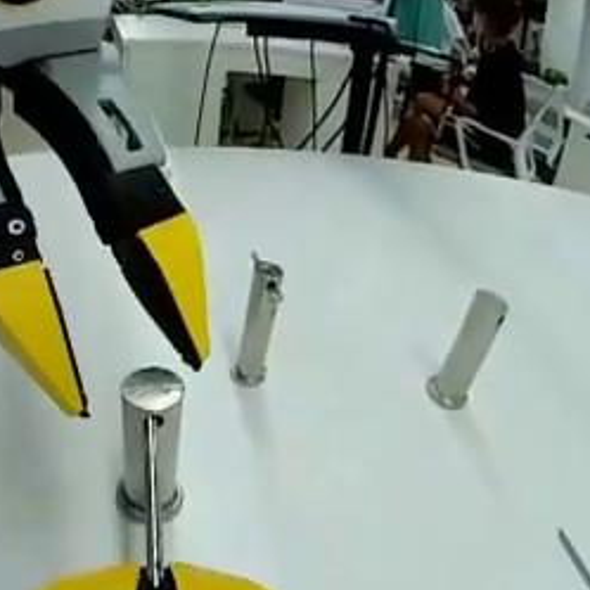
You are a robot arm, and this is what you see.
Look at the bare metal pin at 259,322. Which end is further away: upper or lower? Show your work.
Ends: lower 244,385; upper 271,258
Axis, upper to lower (right, down, forward): [-0.21, 0.81, 0.55]
Result: Lower
